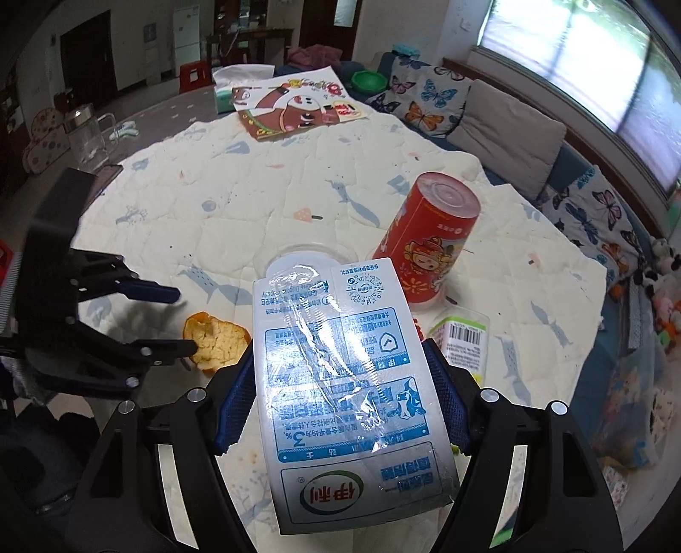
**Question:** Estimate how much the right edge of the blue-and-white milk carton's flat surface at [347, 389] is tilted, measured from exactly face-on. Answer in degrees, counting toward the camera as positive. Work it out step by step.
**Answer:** Normal (right, down, forward): [-0.03, -0.55, -0.83]
Result: 0

